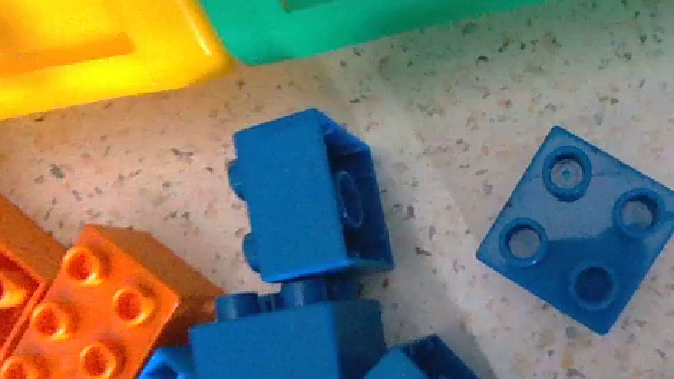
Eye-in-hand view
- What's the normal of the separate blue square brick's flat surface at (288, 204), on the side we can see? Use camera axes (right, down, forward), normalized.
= x=-0.39, y=-0.16, z=-0.90
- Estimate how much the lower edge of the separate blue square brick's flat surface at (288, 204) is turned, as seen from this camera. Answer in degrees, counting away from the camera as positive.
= -9
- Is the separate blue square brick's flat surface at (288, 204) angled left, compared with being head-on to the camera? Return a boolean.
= True
